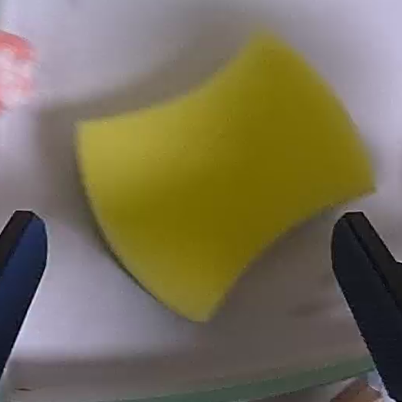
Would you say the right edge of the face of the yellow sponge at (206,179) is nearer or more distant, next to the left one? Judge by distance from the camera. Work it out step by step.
Normal (right, down, forward): (0.17, -0.10, -0.98)
Result: More distant.

